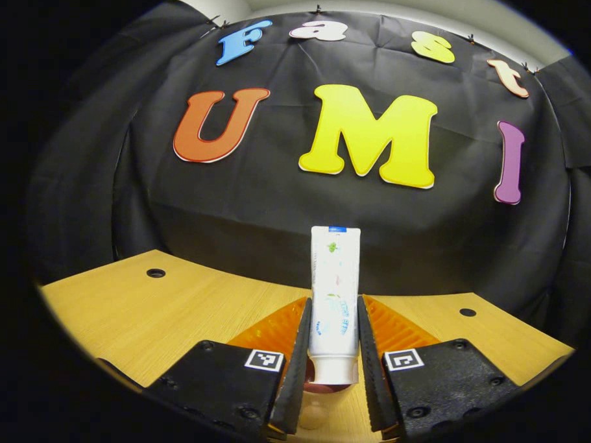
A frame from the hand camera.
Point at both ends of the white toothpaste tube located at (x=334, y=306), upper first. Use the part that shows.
(x=336, y=226) and (x=332, y=384)
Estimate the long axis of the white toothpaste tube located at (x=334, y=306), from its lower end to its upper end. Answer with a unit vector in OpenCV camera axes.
x=0.11, y=-0.88, z=0.46
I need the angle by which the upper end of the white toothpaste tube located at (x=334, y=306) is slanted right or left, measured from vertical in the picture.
Right by 1°.
